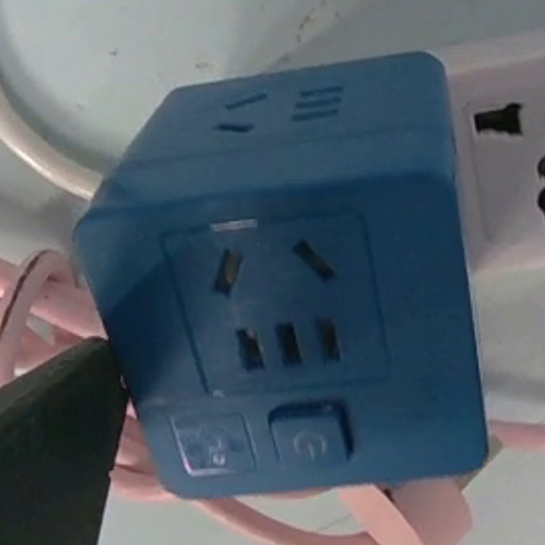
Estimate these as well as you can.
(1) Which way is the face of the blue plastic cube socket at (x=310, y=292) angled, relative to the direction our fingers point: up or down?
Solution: up
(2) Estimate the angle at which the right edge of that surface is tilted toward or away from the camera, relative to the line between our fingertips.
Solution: toward by 3°
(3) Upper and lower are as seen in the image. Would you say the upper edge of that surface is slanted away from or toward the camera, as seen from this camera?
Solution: toward
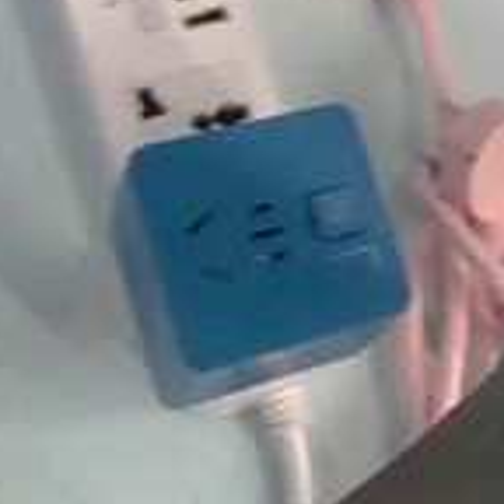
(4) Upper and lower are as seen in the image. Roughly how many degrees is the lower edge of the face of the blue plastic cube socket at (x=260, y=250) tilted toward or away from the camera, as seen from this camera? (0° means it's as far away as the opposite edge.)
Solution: toward by 13°
